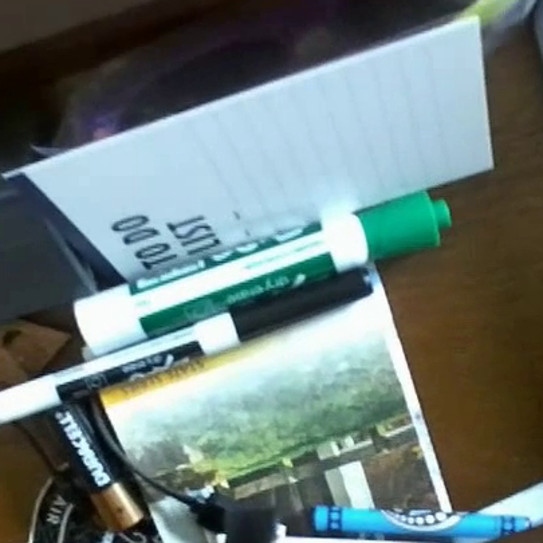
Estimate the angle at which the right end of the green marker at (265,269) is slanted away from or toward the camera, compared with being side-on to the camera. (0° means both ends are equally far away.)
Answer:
0 deg
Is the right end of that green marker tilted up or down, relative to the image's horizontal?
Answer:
up
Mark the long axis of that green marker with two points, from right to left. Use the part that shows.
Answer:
(448,209) and (79,330)
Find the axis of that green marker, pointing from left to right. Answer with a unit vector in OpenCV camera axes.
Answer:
[0.95, -0.31, 0.01]
